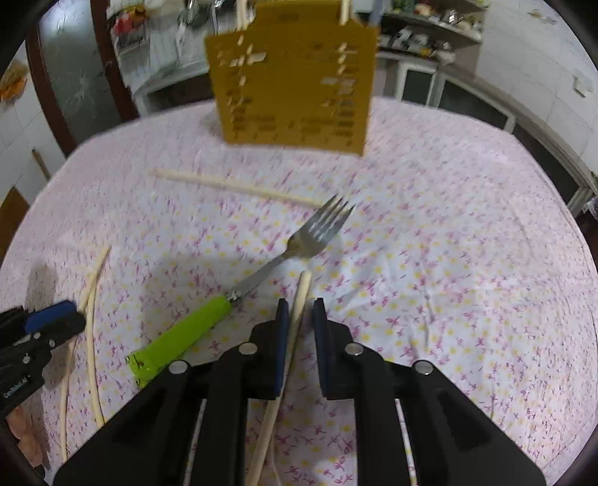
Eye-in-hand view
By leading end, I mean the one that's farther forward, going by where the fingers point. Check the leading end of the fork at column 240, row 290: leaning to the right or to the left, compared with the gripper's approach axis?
To the right
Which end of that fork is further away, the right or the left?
The right end
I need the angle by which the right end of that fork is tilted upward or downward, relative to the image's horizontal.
38 deg upward
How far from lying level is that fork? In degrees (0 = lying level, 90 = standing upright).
3 deg
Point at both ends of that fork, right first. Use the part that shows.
column 351, row 202 and column 131, row 377
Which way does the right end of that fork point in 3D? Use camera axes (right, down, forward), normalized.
x=0.71, y=-0.56, z=0.42
